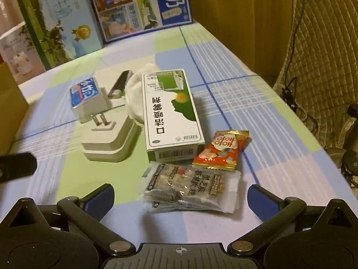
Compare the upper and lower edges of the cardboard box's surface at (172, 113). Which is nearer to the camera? lower
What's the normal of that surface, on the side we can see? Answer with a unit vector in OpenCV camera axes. (0.02, -0.57, -0.82)
